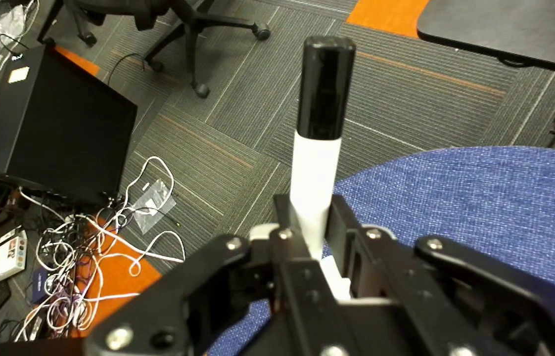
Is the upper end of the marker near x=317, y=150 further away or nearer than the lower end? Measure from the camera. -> Nearer
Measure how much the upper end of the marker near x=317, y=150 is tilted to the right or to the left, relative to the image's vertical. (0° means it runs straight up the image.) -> 6° right
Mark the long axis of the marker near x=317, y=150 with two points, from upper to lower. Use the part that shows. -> x=330, y=36 and x=305, y=257
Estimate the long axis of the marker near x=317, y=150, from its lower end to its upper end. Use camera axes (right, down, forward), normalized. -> x=0.04, y=-0.86, z=-0.52
